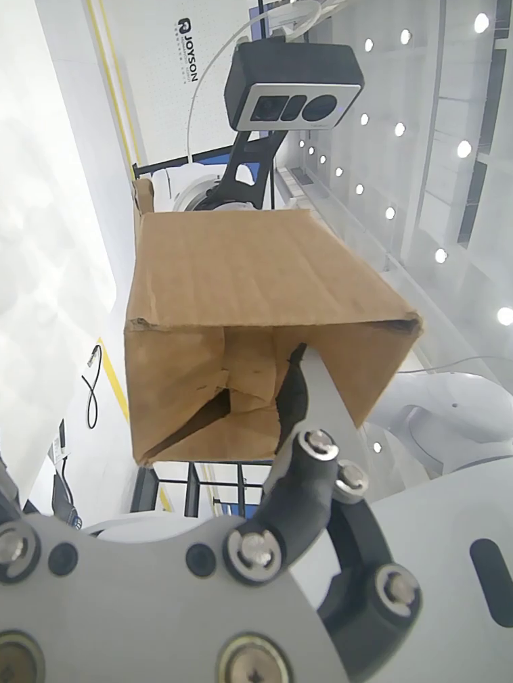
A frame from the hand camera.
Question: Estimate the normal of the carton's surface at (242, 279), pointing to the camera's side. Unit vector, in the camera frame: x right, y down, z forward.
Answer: [0.18, -0.73, -0.66]

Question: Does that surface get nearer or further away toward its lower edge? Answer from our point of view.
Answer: Nearer

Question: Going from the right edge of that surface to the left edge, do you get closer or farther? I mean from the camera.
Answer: Closer

